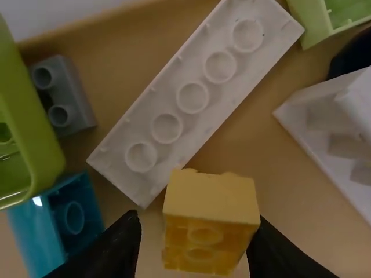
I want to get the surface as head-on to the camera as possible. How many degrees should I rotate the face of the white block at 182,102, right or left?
turn it 2 degrees right

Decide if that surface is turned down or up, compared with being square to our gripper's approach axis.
up

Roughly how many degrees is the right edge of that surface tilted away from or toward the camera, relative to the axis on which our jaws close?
0 degrees

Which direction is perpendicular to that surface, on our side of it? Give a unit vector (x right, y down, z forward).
(-0.02, 0.09, -1.00)

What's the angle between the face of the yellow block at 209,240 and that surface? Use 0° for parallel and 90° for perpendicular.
31 degrees

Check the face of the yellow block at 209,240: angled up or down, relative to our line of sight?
down

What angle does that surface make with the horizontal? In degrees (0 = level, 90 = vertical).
29 degrees

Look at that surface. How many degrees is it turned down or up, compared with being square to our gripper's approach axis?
10 degrees down

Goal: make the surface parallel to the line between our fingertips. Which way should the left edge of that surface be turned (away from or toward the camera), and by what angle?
turn it 5 degrees toward the camera

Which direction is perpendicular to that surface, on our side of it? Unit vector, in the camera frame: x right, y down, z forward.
(-0.10, 0.58, -0.81)

